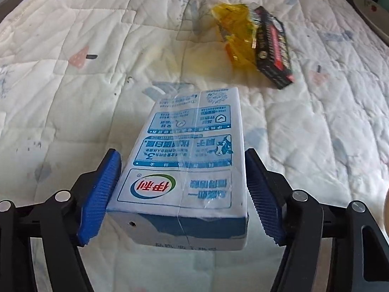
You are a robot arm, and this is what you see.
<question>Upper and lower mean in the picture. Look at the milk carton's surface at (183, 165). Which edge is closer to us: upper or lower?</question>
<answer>Lower.</answer>
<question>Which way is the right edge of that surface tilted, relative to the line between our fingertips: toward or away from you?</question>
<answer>Toward.</answer>
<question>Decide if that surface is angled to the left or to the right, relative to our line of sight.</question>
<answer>Left.</answer>
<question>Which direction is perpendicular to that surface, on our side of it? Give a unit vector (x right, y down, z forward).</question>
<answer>[-0.13, -0.72, -0.68]</answer>
